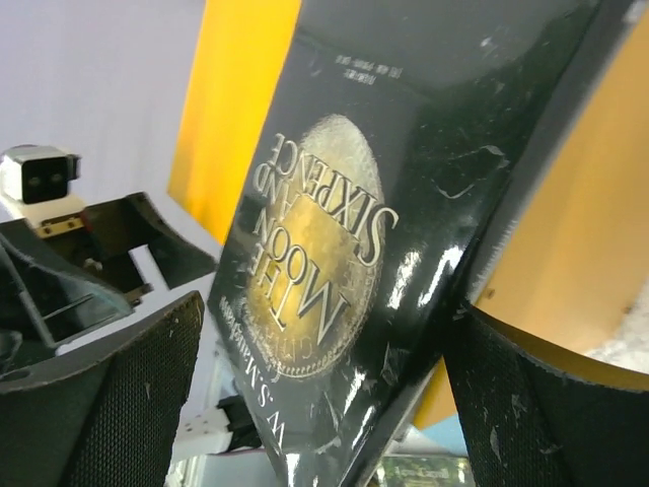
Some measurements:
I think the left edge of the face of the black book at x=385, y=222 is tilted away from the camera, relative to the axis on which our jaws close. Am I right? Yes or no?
Yes
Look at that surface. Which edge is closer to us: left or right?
Right
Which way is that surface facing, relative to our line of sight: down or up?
Up
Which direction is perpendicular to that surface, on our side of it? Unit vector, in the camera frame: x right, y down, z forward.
(-0.74, -0.08, -0.67)
